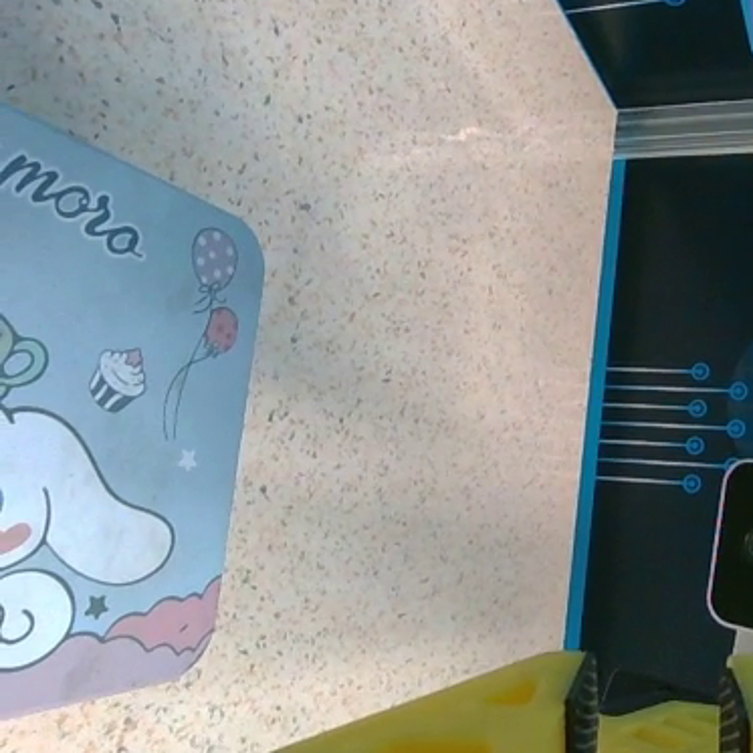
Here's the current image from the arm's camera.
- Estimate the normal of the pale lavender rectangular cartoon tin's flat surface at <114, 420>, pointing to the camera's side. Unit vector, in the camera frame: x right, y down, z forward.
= [0.82, 0.03, -0.57]
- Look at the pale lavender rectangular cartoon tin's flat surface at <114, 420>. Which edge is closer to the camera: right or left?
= The left edge
